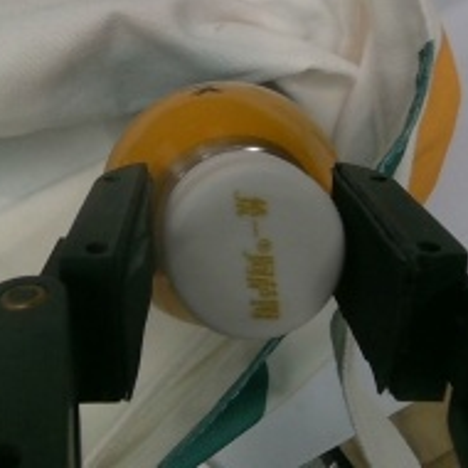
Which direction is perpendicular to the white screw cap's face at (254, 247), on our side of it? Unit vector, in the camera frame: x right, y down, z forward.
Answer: [0.09, 0.21, -0.97]
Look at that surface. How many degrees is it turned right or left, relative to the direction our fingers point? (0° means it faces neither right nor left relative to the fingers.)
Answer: 0°
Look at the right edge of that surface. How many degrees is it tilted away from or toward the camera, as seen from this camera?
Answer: away by 7°
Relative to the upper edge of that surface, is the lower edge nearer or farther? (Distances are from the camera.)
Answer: farther
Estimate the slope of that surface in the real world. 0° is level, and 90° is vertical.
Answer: 3°
